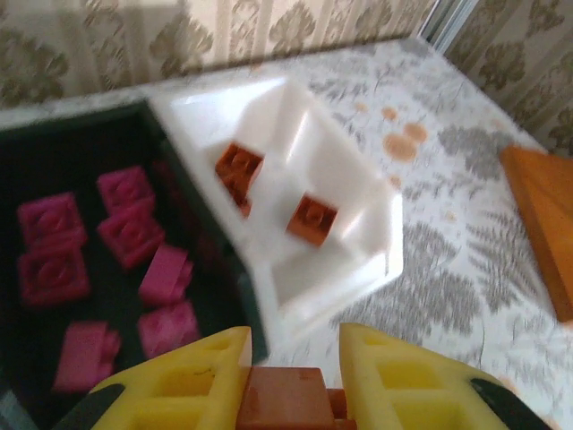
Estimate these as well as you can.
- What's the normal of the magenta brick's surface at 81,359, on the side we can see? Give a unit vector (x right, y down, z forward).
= (0.27, -0.50, -0.82)
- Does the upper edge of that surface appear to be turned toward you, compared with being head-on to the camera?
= no
